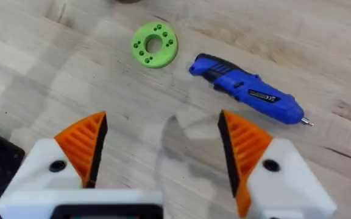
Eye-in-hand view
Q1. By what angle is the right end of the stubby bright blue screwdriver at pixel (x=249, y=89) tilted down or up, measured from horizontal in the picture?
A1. 30 degrees down

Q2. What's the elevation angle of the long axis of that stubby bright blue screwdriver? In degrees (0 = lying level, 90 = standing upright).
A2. 2 degrees

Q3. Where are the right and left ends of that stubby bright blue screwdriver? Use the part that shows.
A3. (x=312, y=125) and (x=195, y=58)

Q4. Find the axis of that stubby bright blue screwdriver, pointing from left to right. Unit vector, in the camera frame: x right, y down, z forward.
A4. x=0.83, y=0.53, z=-0.14

